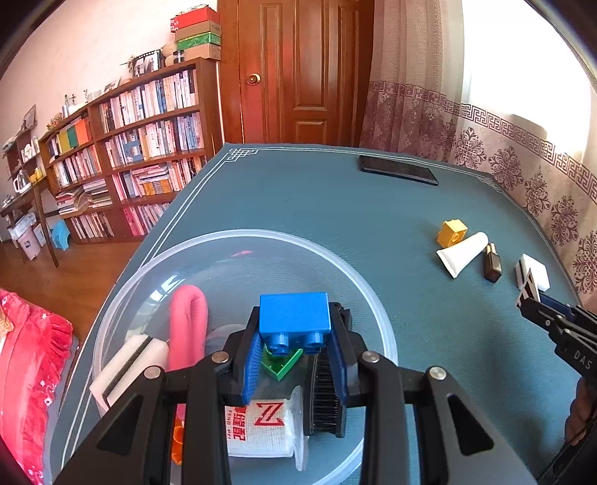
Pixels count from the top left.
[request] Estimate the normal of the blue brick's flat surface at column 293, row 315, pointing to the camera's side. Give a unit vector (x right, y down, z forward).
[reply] (-0.03, -0.73, -0.68)
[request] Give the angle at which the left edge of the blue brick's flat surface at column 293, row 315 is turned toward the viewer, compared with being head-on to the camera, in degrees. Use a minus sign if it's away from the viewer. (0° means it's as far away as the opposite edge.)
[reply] -3
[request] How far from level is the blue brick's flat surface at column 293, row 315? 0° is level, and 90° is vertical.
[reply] 2°.
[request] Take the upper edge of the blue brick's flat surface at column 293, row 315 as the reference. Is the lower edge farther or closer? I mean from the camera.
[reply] Closer.
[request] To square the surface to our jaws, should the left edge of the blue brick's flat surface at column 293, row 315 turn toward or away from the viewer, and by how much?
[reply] Turn it toward the viewer by 3°.
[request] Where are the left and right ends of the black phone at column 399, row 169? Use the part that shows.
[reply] column 358, row 162 and column 438, row 179
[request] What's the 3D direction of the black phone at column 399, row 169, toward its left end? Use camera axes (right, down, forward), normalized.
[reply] (-0.98, -0.14, 0.14)
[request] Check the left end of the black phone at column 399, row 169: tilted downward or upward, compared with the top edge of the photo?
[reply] Up.
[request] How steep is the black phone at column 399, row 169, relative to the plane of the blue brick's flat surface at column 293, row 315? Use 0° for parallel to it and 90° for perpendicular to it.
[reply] 2°.
